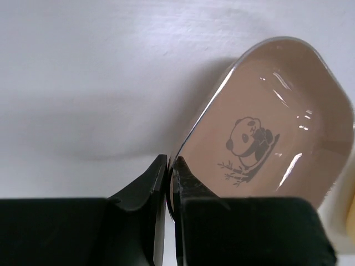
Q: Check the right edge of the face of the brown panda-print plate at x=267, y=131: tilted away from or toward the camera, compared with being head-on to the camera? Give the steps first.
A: Normal (right, down, forward): (0.15, 0.32, -0.94)
Result: away from the camera
